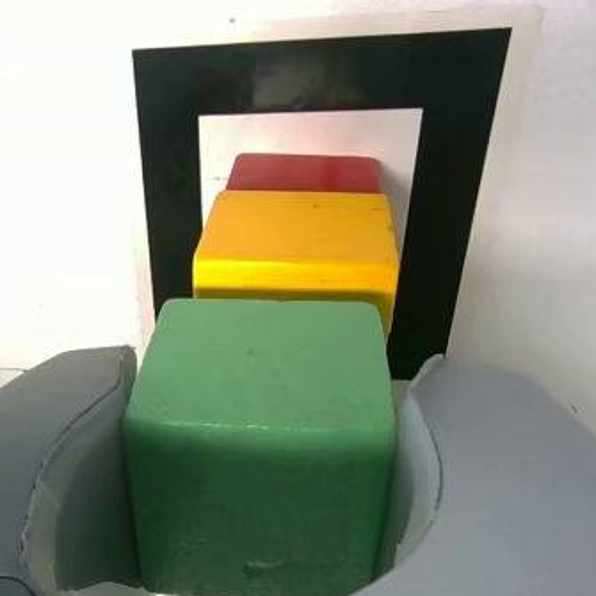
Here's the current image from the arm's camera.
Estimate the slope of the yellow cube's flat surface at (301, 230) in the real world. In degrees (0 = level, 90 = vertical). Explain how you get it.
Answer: Normal (right, down, forward): x=0.05, y=-0.89, z=-0.46
Up: x=-0.04, y=0.46, z=-0.89
Result: 90 degrees
